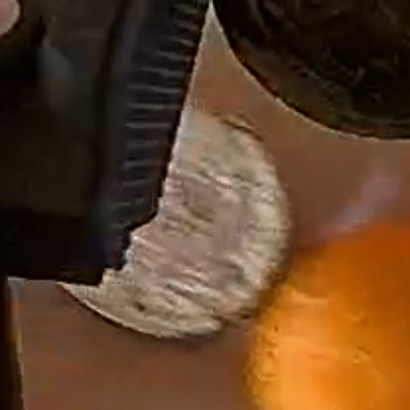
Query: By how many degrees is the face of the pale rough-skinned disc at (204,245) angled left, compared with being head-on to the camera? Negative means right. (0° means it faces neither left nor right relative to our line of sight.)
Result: -1
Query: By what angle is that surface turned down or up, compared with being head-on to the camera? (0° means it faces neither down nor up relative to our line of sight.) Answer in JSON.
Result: {"direction": "up", "degrees": 5}
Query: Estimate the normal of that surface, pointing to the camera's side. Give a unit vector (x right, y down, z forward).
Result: (0.02, -0.11, -0.99)
